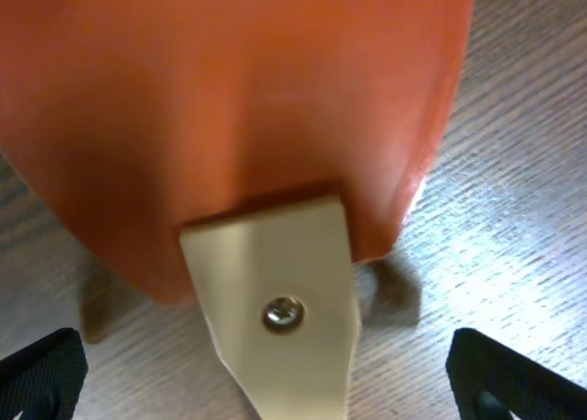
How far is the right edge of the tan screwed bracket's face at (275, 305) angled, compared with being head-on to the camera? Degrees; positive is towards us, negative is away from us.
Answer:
-7
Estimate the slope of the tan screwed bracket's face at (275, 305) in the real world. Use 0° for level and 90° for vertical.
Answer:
0 deg
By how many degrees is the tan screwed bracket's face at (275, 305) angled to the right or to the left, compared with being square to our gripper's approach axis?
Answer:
4 deg to the right
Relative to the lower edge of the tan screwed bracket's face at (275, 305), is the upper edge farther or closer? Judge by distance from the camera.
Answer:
closer
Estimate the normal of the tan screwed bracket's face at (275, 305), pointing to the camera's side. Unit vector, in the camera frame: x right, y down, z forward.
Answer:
[0.15, 0.29, -0.94]
